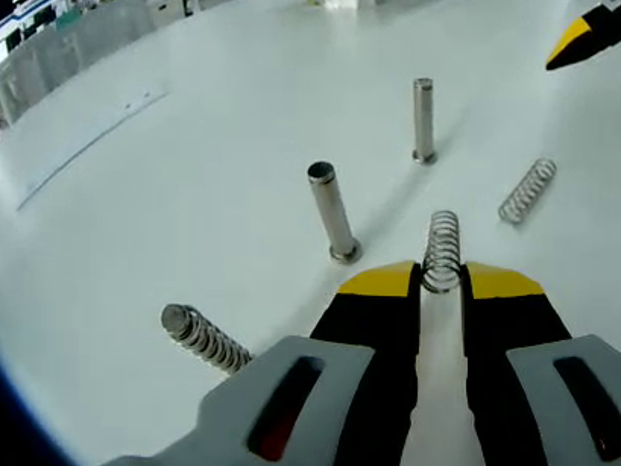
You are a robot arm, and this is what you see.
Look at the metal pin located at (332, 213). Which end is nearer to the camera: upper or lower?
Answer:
upper
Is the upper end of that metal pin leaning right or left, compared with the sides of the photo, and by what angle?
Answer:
17° left
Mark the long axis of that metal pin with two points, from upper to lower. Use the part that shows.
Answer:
(318, 161) and (348, 263)
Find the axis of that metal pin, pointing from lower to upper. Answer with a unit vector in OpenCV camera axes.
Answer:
[-0.24, -0.61, -0.76]
